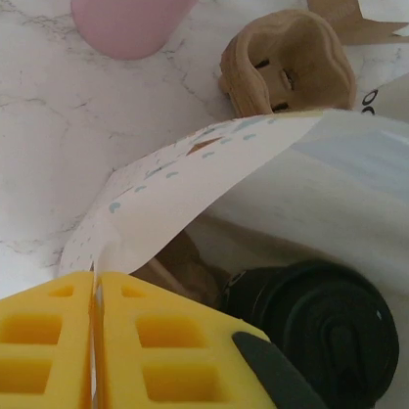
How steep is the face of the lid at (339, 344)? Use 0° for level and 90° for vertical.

6°

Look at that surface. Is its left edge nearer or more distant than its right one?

nearer

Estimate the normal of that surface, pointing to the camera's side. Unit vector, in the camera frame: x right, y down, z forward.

[0.36, -0.05, -0.93]

